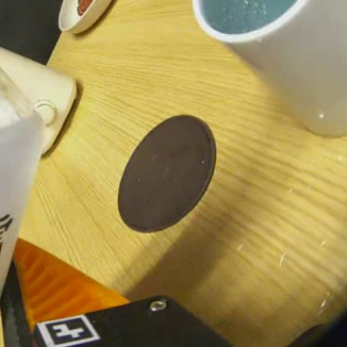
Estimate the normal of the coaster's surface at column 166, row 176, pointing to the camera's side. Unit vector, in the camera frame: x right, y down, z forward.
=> (-0.64, -0.35, -0.68)
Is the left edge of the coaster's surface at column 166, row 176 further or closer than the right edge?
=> further
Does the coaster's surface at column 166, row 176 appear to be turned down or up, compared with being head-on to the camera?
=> up
